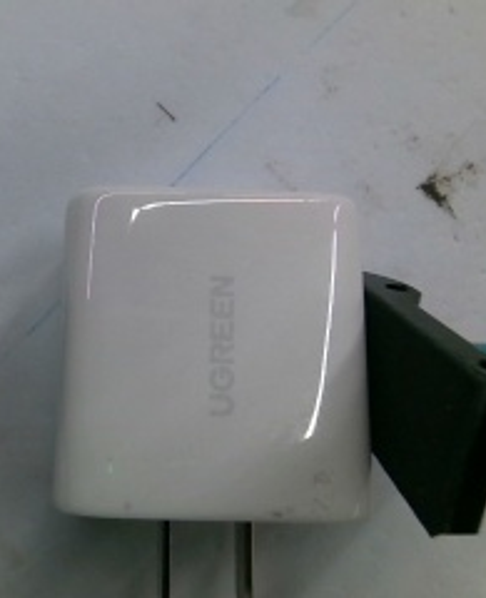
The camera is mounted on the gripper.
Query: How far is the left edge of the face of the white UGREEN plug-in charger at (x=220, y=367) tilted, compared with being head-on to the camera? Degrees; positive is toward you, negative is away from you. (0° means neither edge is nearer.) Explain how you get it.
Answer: Normal (right, down, forward): [0.23, -0.19, -0.95]
Result: 11
